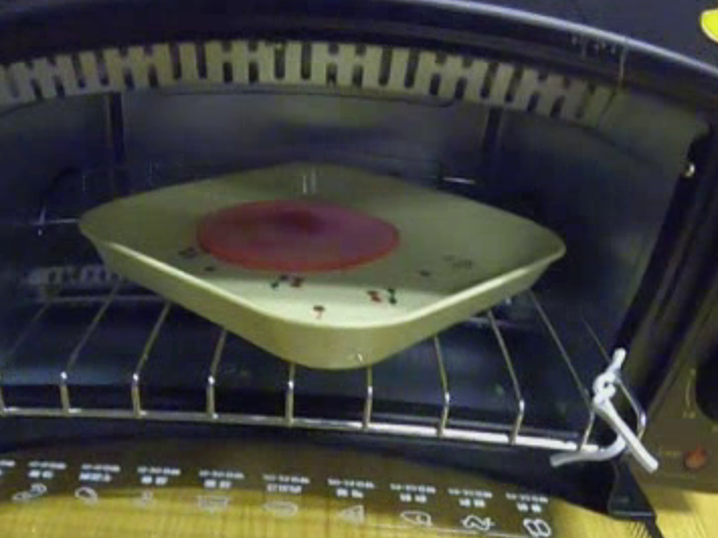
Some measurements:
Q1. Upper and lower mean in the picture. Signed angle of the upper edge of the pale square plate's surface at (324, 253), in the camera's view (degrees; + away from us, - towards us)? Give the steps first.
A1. Normal (right, down, forward): (0.11, -0.86, -0.49)
Result: 62

